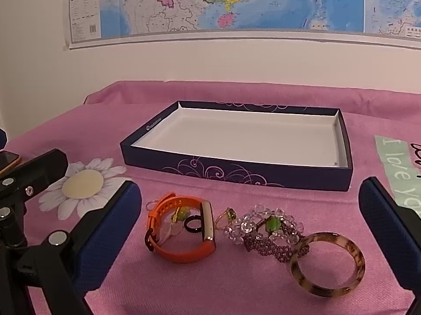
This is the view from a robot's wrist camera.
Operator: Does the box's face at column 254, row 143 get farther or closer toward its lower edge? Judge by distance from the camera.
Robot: closer
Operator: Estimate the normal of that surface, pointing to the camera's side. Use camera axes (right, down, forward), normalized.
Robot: (-0.09, -0.84, -0.53)
